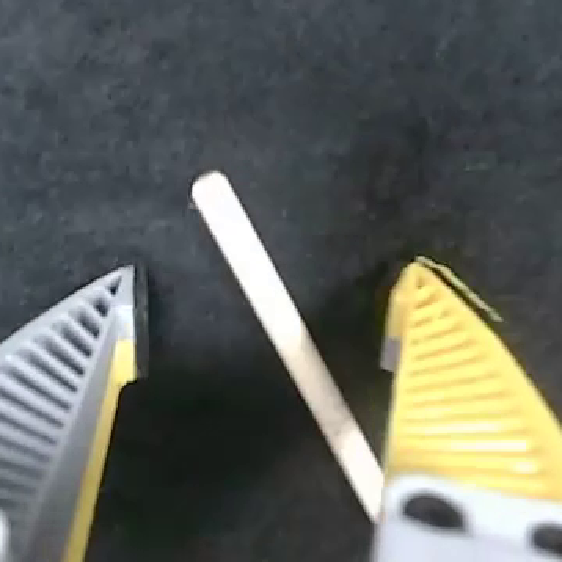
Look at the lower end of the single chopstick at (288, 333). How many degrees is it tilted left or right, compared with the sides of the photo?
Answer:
right by 28°
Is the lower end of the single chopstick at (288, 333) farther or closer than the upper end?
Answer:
farther
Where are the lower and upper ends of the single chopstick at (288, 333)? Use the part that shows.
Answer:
(386, 515) and (202, 174)
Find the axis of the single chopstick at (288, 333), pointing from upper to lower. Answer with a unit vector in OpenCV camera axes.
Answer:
(0.42, 0.79, 0.44)
